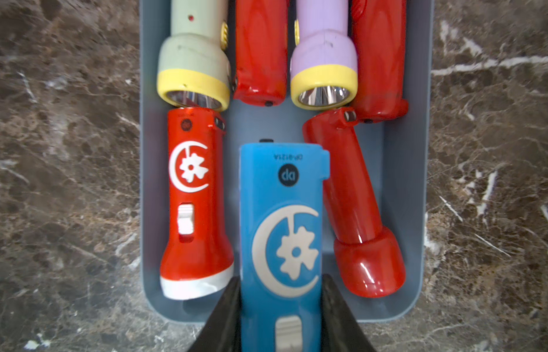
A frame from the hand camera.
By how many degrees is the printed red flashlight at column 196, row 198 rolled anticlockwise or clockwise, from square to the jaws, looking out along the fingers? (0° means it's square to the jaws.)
4° anticlockwise.
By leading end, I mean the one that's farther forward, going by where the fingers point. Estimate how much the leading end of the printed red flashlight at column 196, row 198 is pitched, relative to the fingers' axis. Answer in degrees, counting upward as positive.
59
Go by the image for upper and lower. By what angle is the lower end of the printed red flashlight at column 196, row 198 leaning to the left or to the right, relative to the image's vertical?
1° right.
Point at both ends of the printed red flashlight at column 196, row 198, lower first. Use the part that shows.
column 198, row 297 and column 194, row 106
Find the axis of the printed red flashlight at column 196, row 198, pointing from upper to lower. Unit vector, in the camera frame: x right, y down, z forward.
[0.05, 1.00, -0.08]
